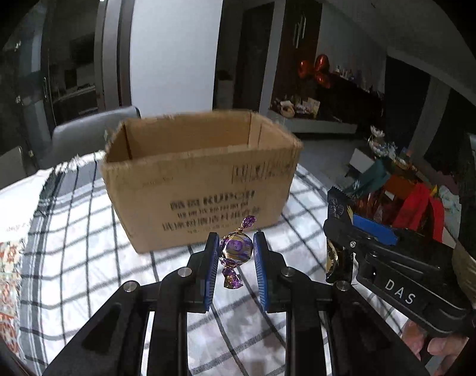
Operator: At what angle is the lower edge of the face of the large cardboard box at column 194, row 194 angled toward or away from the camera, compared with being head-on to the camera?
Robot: 41° away from the camera
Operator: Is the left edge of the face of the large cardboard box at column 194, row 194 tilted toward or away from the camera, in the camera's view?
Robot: Toward the camera
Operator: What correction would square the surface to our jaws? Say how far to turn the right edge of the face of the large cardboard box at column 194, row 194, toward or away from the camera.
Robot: Turn it 20° toward the camera
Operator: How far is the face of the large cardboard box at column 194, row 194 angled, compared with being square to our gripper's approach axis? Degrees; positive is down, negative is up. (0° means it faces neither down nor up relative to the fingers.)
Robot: 27
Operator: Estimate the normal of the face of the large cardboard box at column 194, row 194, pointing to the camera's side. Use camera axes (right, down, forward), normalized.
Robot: (0.36, 0.62, -0.70)
